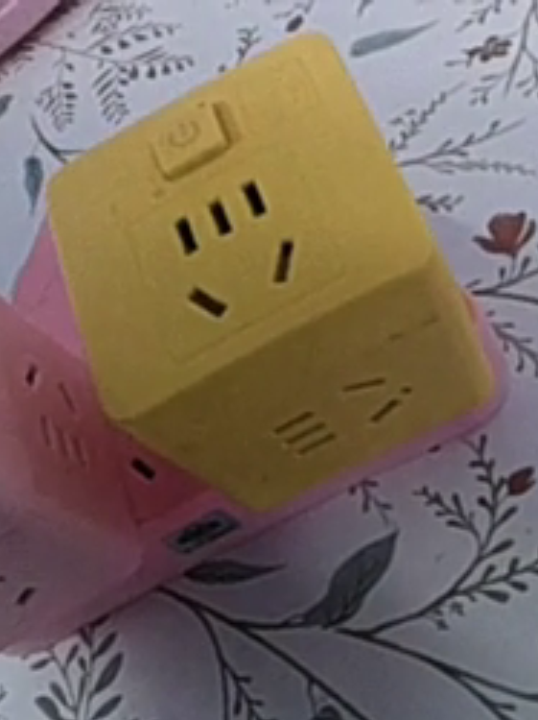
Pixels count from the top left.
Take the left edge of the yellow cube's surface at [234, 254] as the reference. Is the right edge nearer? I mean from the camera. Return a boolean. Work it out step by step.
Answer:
Normal (right, down, forward): x=-0.36, y=-0.38, z=-0.85
Result: True
